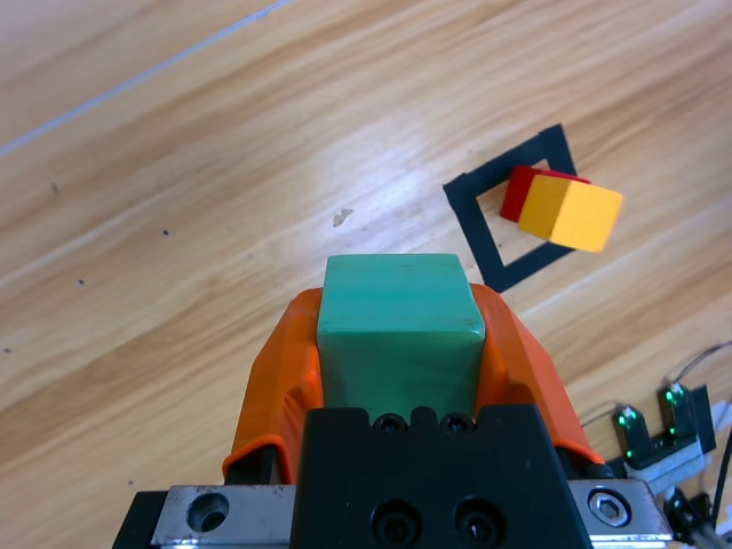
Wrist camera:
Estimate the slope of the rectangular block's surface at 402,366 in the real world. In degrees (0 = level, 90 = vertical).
16 deg
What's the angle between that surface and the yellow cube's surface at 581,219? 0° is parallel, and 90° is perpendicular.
11 deg
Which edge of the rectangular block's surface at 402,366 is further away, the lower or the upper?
lower
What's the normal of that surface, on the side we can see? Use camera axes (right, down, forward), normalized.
x=-0.01, y=0.45, z=-0.89
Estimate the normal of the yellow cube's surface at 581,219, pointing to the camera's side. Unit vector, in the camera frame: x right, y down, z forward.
x=0.17, y=0.43, z=-0.89
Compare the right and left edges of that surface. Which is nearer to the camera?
left
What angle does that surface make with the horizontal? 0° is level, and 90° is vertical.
9 deg
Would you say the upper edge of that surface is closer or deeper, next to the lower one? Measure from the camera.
closer
